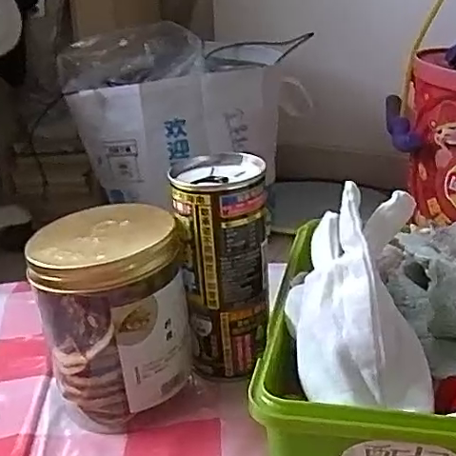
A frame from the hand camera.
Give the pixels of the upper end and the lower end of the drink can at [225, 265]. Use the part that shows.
[217, 154] and [233, 378]

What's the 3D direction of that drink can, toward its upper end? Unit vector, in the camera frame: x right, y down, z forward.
x=-0.06, y=-0.92, z=-0.40

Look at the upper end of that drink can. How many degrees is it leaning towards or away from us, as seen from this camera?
towards us by 27 deg

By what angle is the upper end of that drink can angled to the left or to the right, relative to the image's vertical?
to the left by 4 deg

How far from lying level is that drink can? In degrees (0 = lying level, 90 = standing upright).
89 deg

